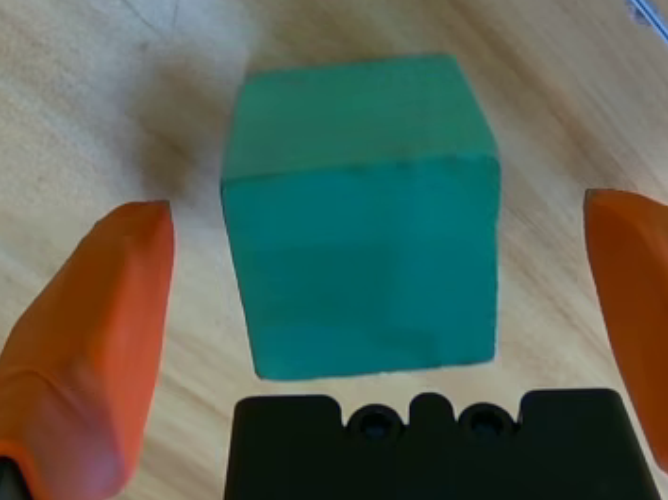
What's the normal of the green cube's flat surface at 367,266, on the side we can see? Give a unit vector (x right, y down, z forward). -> (0.03, 0.55, -0.83)
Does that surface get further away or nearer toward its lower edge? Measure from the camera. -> Further away
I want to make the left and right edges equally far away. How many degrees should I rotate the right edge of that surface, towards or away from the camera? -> Turn it 5° towards the camera
